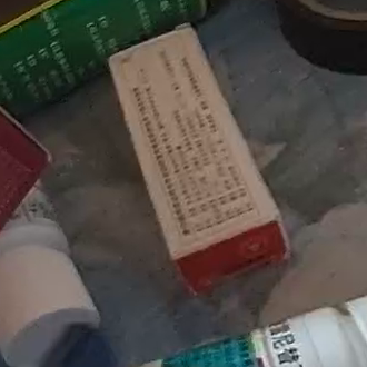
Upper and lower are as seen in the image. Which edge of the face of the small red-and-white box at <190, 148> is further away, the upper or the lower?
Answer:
upper
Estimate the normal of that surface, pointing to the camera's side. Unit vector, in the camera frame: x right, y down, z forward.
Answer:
(-0.26, -0.55, -0.79)
